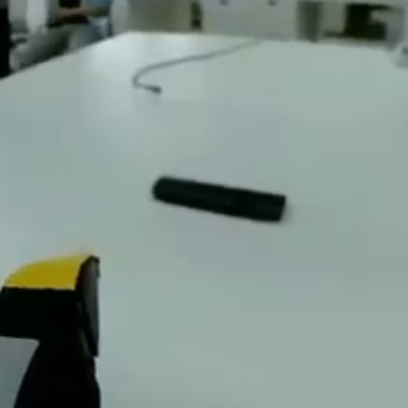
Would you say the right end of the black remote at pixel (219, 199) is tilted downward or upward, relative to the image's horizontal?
Down

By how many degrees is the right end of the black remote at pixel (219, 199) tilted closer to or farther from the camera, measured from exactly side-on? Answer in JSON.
{"direction": "closer", "degrees": 21}

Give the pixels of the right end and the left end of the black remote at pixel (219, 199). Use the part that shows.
(284, 210) and (154, 186)

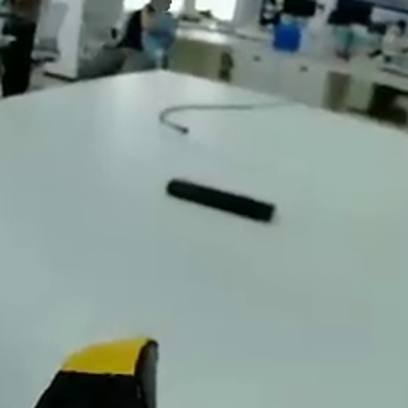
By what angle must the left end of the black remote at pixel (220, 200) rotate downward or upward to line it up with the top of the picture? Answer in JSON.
{"turn": "down", "degrees": 16}

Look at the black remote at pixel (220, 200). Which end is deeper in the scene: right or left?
Left

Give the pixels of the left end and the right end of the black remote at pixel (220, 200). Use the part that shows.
(167, 184) and (273, 214)

